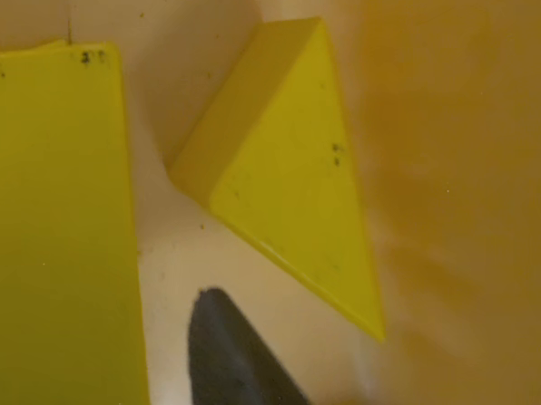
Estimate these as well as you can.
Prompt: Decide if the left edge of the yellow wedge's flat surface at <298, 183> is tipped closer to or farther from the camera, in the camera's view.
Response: closer to the camera

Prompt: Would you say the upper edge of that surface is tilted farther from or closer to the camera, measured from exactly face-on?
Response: closer to the camera

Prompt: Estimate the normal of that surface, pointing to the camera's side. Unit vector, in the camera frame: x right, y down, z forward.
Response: [0.41, 0.24, -0.88]

